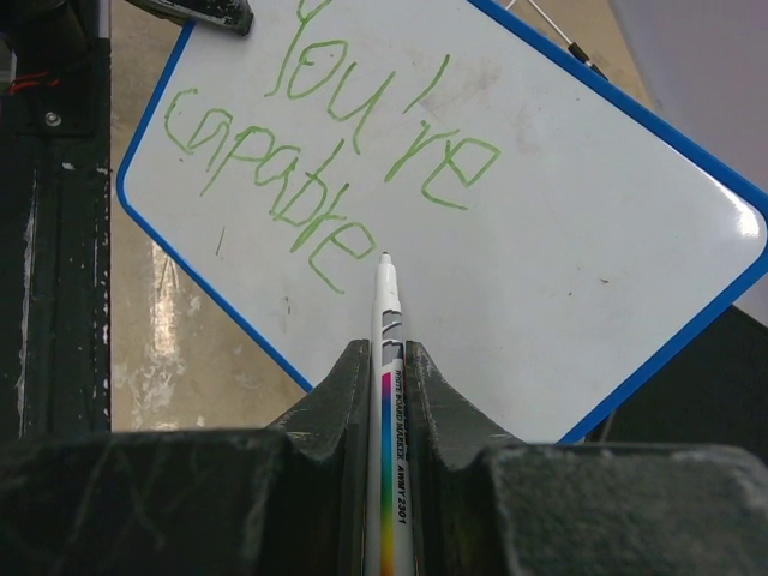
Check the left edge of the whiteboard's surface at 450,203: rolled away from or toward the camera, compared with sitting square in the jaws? away
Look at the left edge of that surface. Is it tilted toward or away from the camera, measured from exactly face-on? away
